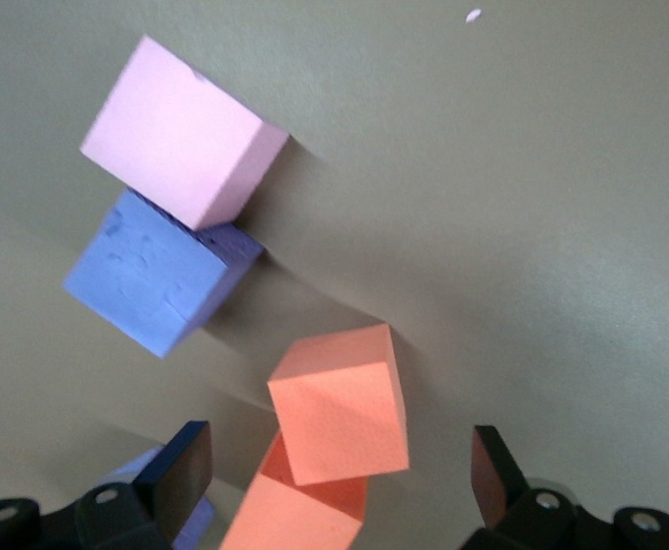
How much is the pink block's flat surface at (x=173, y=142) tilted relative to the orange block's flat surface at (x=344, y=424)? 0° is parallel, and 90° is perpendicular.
1°
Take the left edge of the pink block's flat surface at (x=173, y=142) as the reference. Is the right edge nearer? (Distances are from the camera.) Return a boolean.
True
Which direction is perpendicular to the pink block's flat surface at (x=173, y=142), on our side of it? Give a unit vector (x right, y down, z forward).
(-0.10, 0.19, -0.98)
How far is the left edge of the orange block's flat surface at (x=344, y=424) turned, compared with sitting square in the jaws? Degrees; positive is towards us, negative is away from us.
-2
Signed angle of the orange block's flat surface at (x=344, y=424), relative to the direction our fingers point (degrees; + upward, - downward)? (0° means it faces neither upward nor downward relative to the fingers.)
-7
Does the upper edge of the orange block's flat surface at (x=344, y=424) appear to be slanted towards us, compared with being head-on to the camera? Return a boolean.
True
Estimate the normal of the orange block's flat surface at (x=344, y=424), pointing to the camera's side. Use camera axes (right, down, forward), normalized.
(-0.12, 0.19, -0.97)
